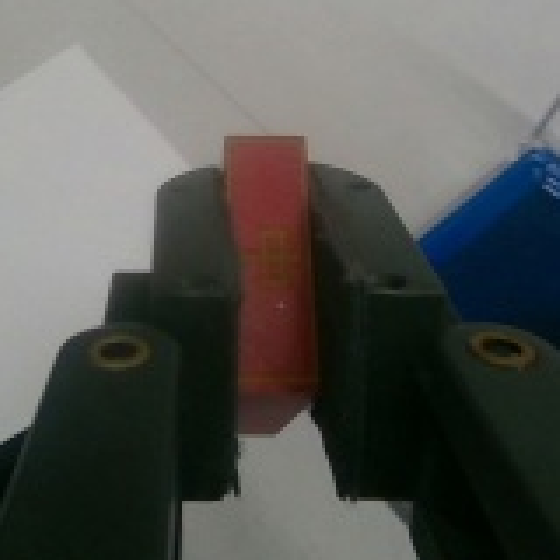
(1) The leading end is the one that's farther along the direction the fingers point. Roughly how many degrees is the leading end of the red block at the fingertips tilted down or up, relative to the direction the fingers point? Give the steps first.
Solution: Ends: upper (262, 136); lower (285, 432)
Axis, lower to upper (right, down, forward): [-0.07, -0.93, 0.37]
Fingers: [-0.11, -0.42, 0.90]
Result: Up by 43°
